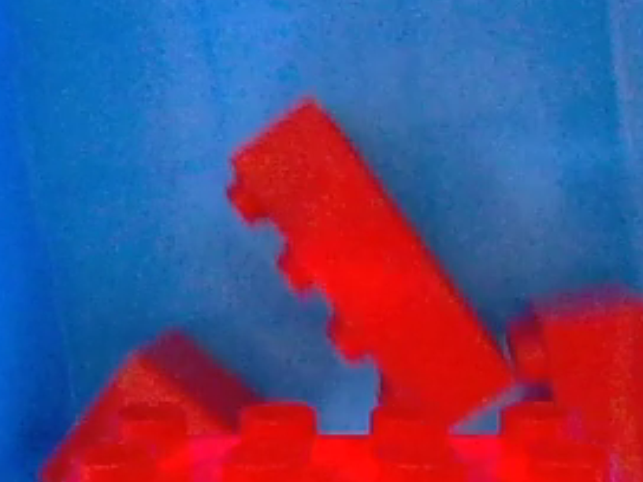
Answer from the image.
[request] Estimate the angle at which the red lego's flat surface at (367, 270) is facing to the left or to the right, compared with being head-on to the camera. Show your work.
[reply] Normal (right, down, forward): x=-0.09, y=-0.01, z=-1.00
Result: 3° to the left
